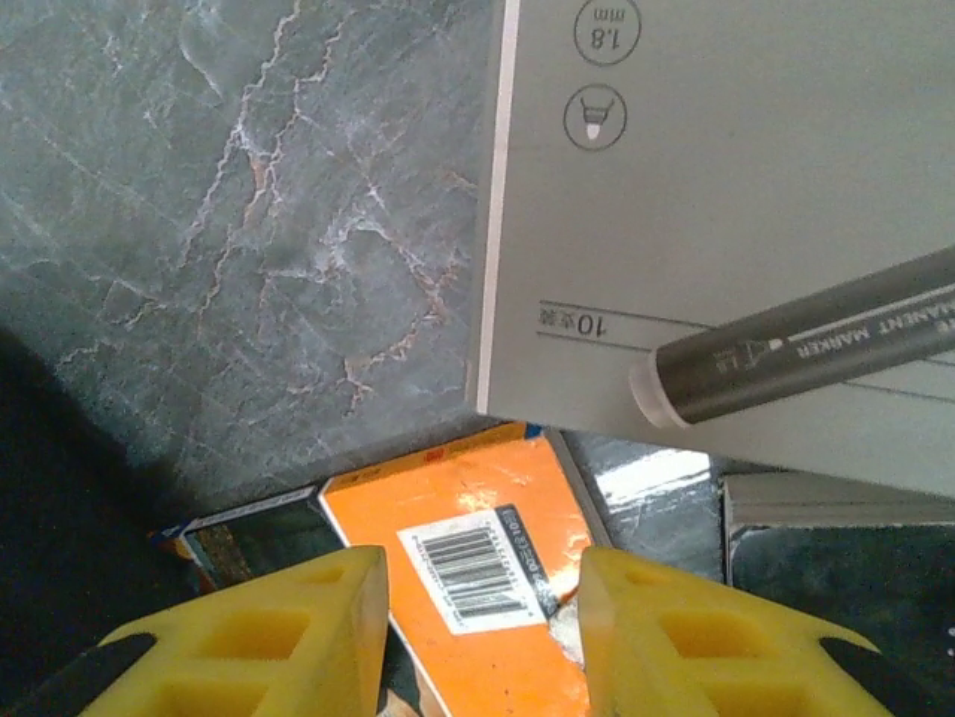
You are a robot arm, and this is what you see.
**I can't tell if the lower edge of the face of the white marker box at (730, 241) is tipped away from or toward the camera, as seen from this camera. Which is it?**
away

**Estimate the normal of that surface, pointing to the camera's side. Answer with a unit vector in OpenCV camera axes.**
x=-0.26, y=0.40, z=-0.88

